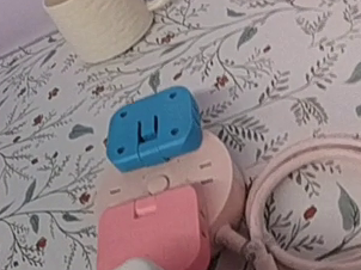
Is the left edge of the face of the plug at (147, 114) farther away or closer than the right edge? farther away
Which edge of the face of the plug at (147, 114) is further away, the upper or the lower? the upper edge
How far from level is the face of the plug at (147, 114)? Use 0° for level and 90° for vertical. 0 degrees
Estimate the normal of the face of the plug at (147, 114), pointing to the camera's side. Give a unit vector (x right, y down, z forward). [-0.40, -0.61, -0.68]
